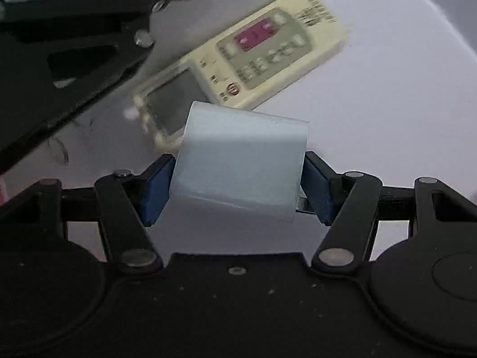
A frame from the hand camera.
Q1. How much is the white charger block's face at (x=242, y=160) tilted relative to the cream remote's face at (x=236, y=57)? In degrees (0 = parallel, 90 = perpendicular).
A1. 6°

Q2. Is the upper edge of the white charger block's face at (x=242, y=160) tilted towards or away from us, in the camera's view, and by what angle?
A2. 7° away from us

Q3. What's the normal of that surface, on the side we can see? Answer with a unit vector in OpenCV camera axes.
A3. [0.01, -0.07, -1.00]

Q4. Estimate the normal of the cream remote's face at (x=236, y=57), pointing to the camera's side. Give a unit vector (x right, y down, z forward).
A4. [-0.10, -0.09, -0.99]

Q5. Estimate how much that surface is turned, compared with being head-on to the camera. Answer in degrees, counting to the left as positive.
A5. 7

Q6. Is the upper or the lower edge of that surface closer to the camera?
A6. the lower edge

